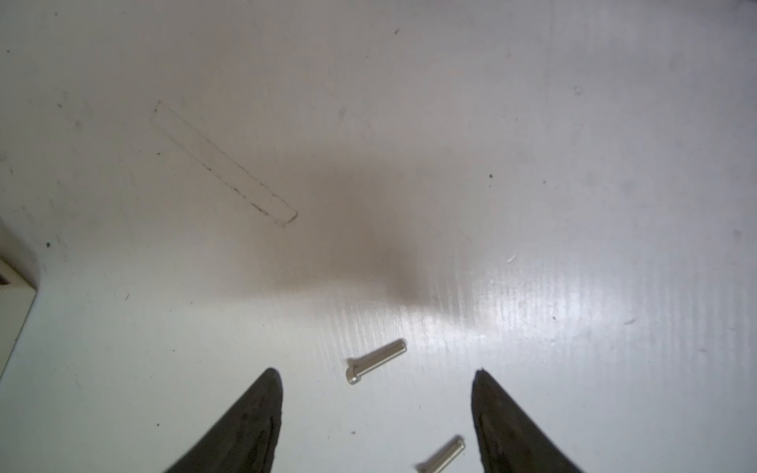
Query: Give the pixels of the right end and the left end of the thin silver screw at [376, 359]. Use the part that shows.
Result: [405, 342] and [345, 376]
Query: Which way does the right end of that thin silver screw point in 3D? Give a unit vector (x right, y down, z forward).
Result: (0.82, -0.53, -0.23)
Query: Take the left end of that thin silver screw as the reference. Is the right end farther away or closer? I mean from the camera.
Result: Closer.
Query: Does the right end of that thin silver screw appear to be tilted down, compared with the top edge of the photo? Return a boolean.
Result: False
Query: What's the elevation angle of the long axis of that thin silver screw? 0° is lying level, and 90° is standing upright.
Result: 2 degrees.
